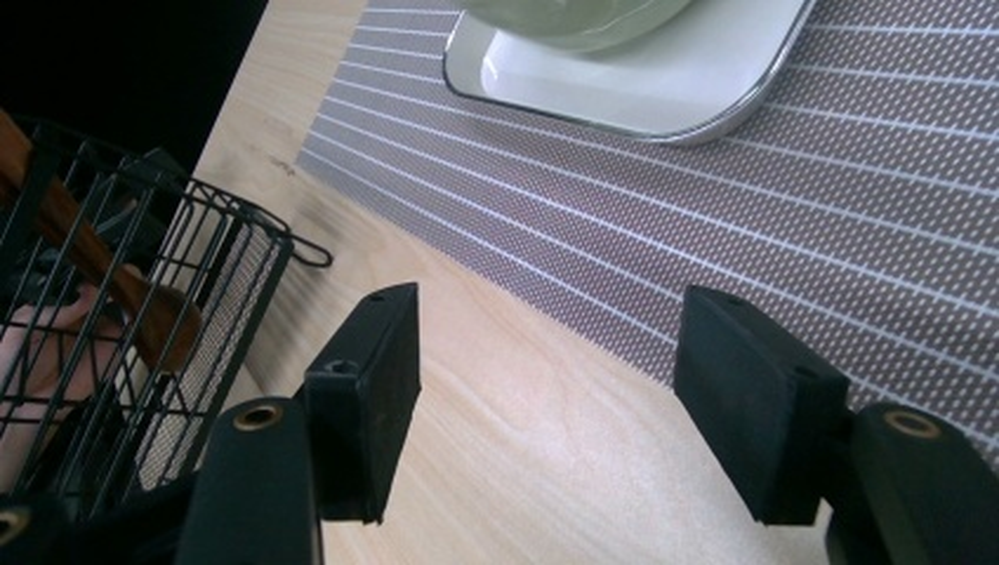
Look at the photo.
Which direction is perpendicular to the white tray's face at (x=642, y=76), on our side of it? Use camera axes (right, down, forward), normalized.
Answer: x=-0.63, y=-0.24, z=-0.74
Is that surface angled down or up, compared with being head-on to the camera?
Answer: up
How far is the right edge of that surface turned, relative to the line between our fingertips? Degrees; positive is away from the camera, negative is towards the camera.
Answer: -40
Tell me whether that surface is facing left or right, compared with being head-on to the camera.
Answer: left
